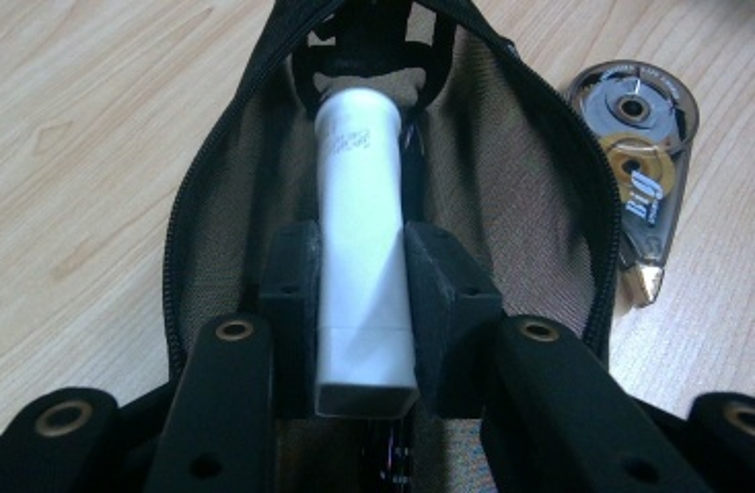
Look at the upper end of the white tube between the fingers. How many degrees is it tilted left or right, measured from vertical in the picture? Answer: 2 deg left
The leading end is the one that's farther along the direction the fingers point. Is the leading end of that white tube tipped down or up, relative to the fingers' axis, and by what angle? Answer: 45 deg up
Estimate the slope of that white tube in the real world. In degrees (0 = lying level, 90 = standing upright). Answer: 4 deg
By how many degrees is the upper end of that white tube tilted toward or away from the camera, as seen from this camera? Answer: 30 deg away
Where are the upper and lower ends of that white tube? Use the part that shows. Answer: (356, 89) and (366, 416)
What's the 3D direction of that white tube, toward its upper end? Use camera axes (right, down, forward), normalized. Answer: (-0.04, -0.89, 0.46)
